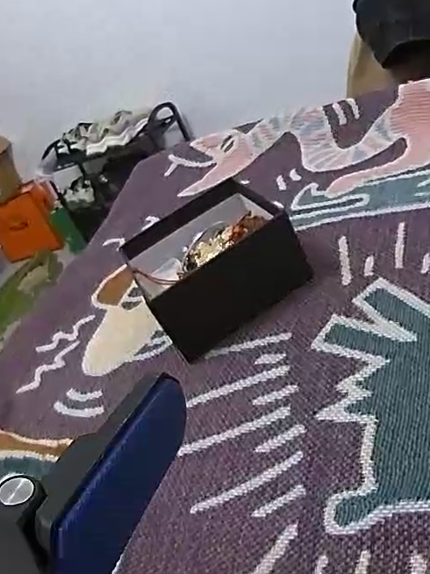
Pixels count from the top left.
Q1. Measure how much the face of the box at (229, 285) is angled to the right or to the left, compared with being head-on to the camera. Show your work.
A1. Normal (right, down, forward): x=0.36, y=0.40, z=-0.84
Result: right by 25°

